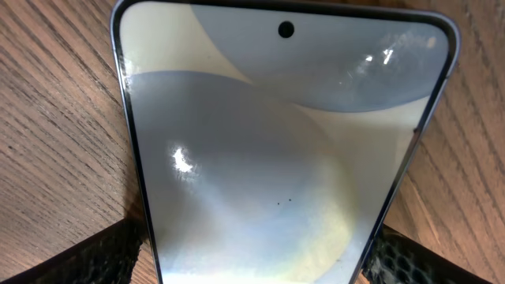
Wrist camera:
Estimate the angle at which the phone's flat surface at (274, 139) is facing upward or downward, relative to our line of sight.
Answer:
down by 28 degrees
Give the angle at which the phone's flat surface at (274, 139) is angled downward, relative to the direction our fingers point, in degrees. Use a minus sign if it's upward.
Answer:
3
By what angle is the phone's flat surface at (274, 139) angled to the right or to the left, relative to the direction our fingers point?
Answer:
left by 1 degree
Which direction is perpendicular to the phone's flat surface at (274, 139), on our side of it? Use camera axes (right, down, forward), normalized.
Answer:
(-0.03, 0.49, -0.87)
